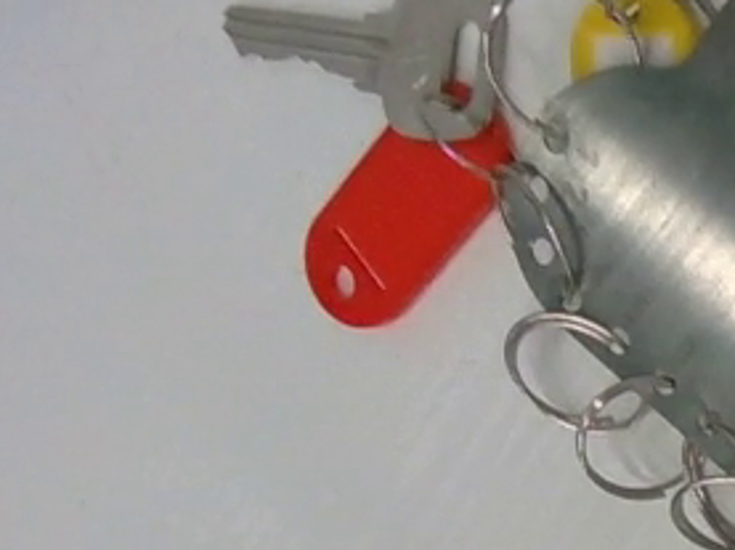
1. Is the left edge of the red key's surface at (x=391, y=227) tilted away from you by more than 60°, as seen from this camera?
Nope
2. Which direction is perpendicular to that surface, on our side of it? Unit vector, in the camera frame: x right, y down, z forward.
(-0.66, 0.02, -0.75)
